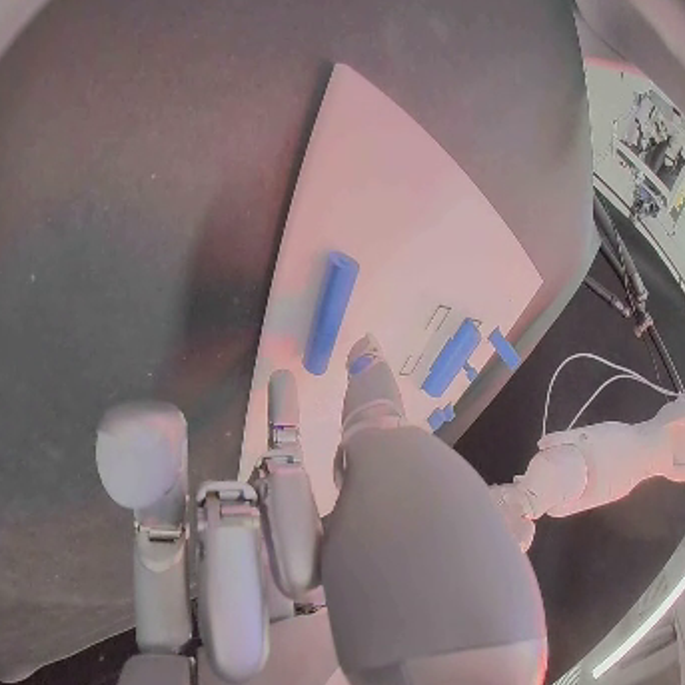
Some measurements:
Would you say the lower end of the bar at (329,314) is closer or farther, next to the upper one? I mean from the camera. farther
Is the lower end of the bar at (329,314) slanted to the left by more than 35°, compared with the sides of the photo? no
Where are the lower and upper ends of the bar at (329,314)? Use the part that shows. (312,373) and (346,255)
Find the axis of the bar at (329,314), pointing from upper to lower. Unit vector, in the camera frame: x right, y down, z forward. [-0.33, 0.78, 0.53]
